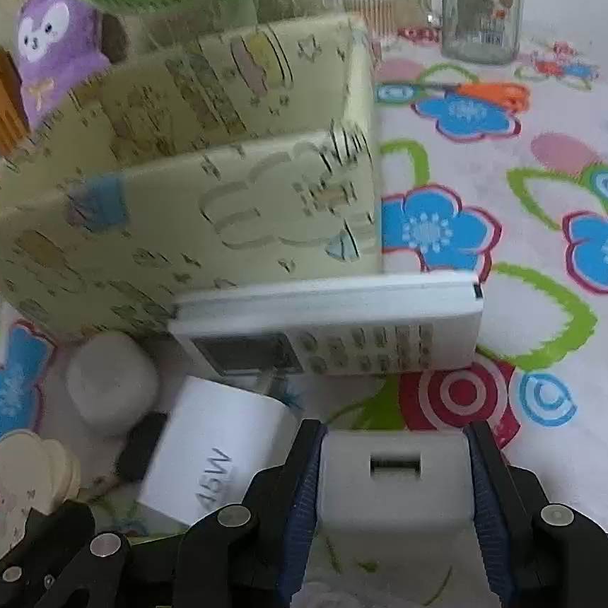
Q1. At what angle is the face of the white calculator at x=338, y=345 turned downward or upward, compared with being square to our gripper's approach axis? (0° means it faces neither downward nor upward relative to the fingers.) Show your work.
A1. Normal (right, down, forward): (-0.07, 0.78, -0.62)
Fingers: (0.20, -0.21, 0.96)
Result: down by 39°

